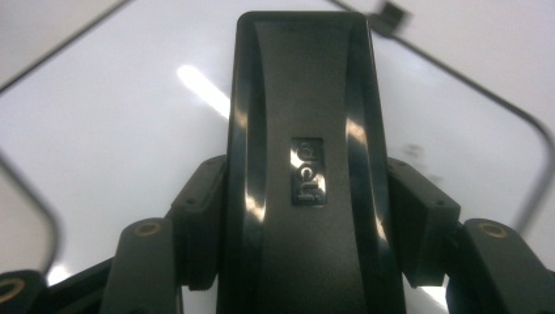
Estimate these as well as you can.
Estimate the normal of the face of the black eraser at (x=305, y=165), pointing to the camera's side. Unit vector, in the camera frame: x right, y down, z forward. [-0.03, -0.25, -0.97]
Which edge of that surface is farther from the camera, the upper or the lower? Upper
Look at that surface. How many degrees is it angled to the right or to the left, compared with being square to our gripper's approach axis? Left by 3 deg
